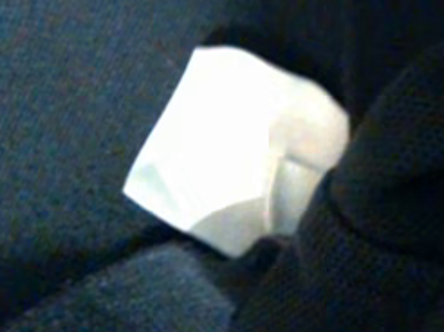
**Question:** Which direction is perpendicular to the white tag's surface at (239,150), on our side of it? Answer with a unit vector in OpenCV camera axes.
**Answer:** [-0.29, 0.31, -0.90]

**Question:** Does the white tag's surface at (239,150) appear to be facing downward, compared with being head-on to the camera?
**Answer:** Yes

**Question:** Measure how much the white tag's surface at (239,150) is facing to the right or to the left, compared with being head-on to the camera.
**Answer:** 16° to the left

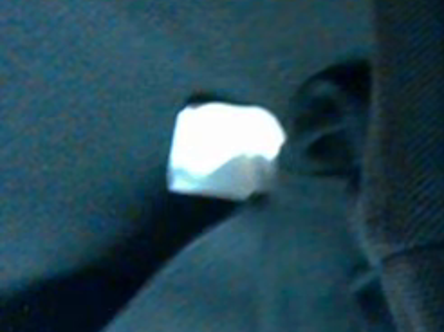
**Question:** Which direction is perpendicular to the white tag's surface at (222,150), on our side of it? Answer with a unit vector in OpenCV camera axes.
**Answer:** [-0.16, 0.57, -0.80]

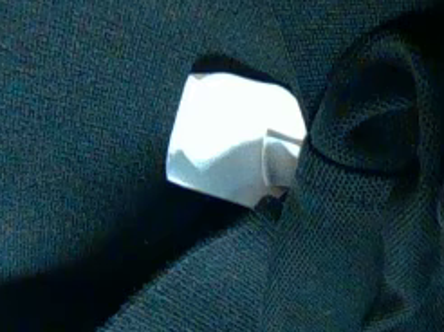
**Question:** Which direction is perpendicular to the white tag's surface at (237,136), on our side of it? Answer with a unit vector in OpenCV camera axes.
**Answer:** [-0.23, 0.53, -0.82]

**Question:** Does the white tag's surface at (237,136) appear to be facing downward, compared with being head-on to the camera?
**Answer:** Yes

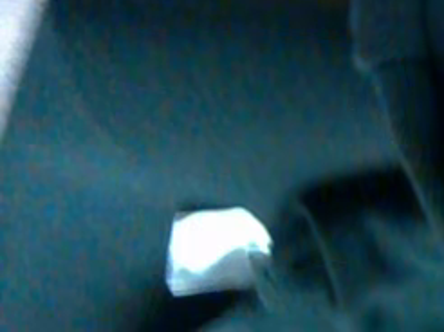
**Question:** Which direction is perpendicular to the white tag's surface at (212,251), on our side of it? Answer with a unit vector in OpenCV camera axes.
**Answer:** [-0.32, 0.61, -0.73]

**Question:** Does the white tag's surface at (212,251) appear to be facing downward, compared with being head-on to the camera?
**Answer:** Yes

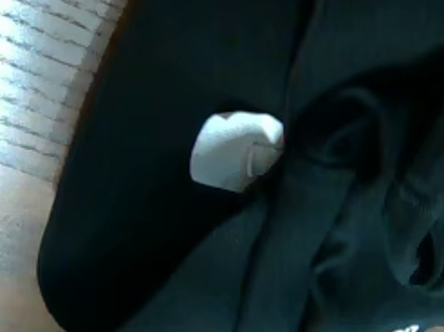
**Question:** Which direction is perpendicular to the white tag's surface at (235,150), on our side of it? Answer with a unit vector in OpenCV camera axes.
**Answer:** [0.02, 0.51, -0.86]

